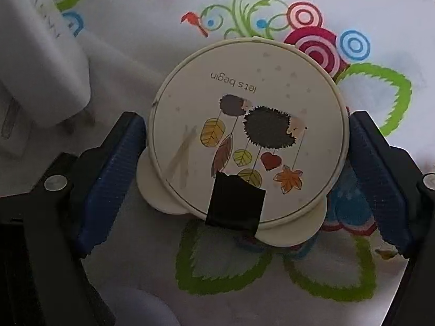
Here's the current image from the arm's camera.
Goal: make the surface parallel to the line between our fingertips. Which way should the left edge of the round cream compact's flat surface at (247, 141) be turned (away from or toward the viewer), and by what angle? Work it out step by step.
Normal (right, down, forward): (-0.11, -0.15, -0.98)
Line between the fingertips: (1.00, 0.02, -0.08)
Result: turn it toward the viewer by 2°
